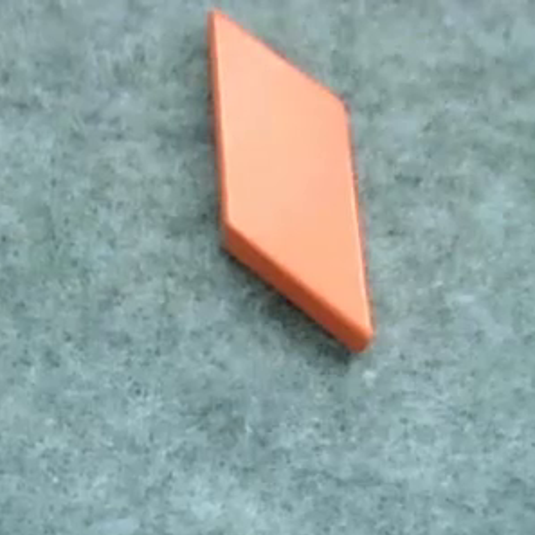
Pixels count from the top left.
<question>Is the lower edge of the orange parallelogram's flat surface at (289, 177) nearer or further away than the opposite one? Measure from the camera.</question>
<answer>nearer</answer>
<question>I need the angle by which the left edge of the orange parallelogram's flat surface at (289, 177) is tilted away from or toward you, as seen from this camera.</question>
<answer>toward by 8 deg</answer>
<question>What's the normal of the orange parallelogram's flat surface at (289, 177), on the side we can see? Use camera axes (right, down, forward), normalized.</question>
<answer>(0.10, -0.44, -0.89)</answer>
